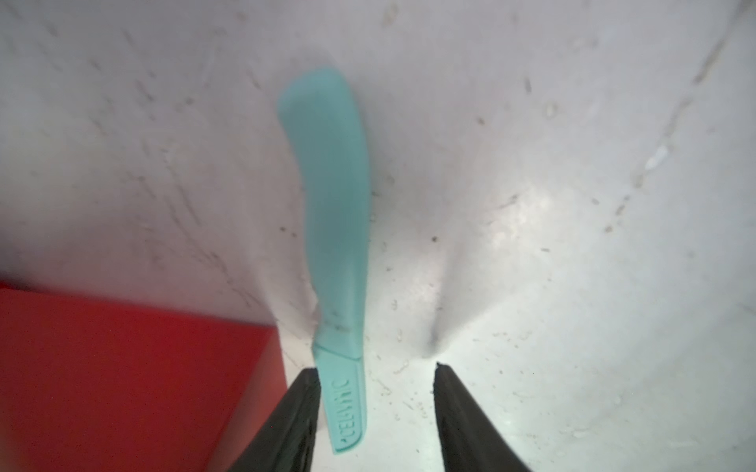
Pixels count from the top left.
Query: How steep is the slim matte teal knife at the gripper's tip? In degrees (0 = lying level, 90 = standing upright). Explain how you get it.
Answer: Ends: upper column 324, row 68; lower column 346, row 450
Axis, lower to upper (right, down, forward): (0.02, -0.88, -0.48)
Up: (-0.13, 0.52, -0.84)
Result: 3°
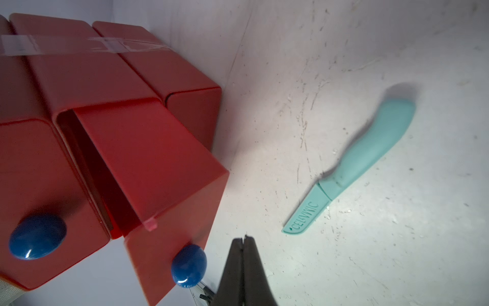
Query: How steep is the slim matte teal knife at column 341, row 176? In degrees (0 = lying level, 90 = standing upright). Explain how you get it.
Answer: Ends: lower column 284, row 234; upper column 413, row 102
Axis, upper to lower (right, down, forward): (-0.28, 0.70, 0.65)
Up: (-0.66, 0.34, -0.67)
Result: 1°
